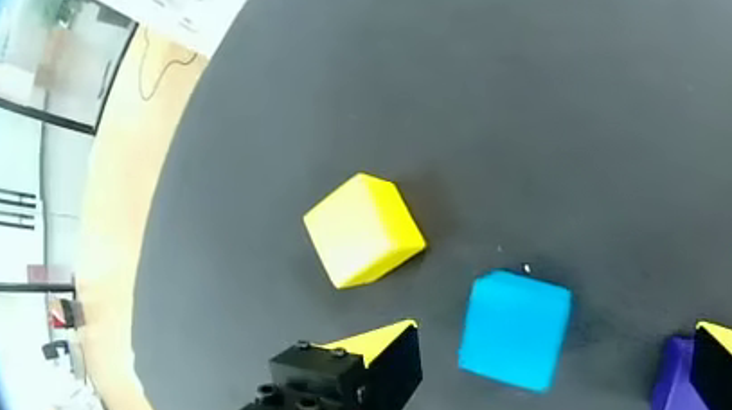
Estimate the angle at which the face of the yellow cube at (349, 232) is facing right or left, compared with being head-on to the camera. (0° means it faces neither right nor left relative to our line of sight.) Left by 29 degrees.
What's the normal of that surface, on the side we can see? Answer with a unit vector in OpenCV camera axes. x=-0.45, y=-0.12, z=-0.89
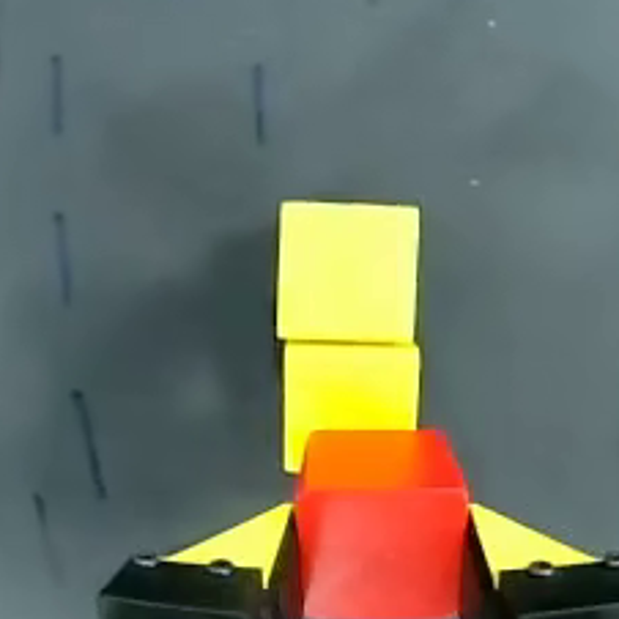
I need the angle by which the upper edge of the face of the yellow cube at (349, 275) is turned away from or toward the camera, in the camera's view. 0 degrees.
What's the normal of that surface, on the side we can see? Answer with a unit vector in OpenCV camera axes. x=-0.01, y=0.06, z=-1.00
